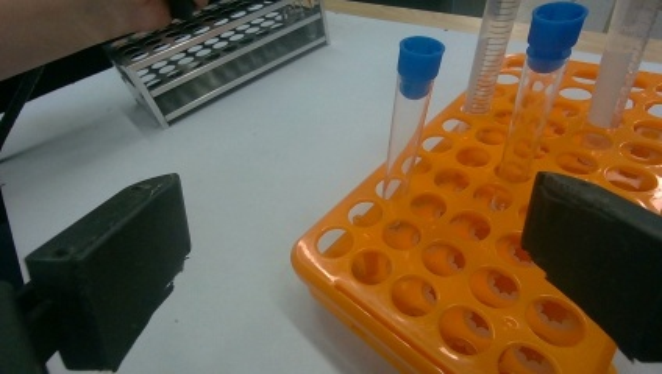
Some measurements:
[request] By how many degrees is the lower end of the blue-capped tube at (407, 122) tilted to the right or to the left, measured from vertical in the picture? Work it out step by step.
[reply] Ends: lower (394, 200); upper (422, 37)
Result: Left by 10°.
